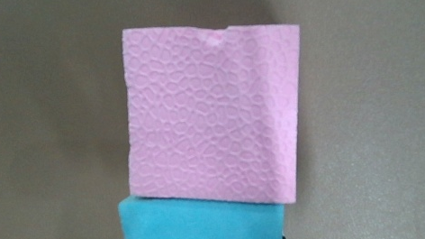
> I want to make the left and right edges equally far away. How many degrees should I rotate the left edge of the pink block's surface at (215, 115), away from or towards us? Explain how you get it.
Normal (right, down, forward): [-0.15, 0.13, -0.98]
Result: Turn it 8° towards us.
